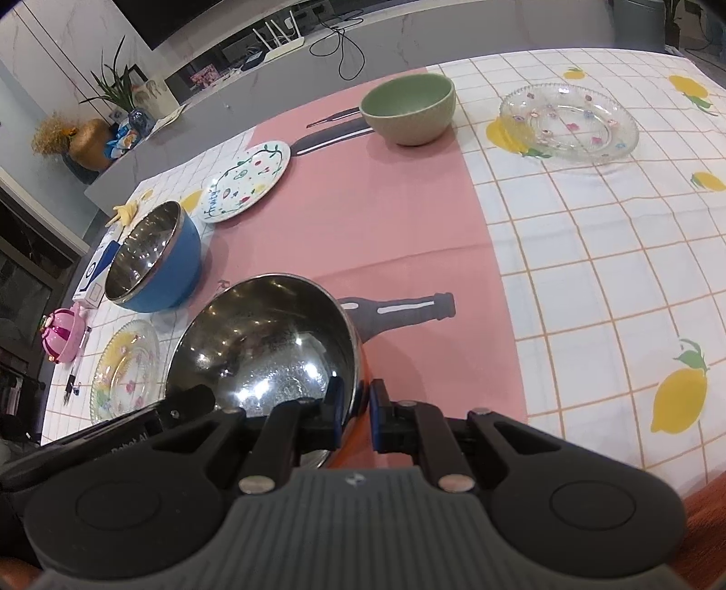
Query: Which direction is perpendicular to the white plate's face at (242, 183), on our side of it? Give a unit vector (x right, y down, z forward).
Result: x=-0.34, y=-0.49, z=-0.80
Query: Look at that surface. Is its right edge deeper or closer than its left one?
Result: Closer
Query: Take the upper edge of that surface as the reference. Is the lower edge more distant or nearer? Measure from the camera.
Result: Nearer
